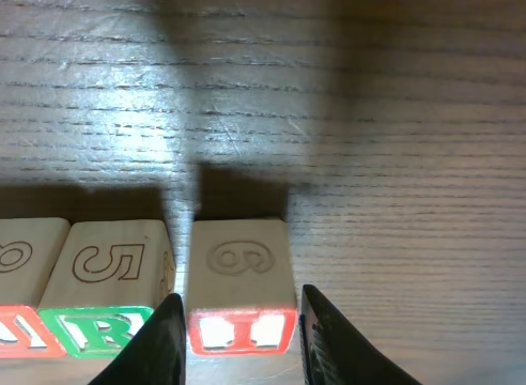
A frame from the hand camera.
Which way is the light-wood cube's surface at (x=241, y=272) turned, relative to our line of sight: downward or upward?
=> Upward.
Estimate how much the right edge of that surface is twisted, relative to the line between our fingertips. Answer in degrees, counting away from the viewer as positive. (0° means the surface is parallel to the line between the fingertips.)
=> -2
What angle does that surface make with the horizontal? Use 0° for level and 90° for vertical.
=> 90°.
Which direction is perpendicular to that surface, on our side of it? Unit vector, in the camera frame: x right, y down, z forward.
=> (0.03, -0.75, -0.67)
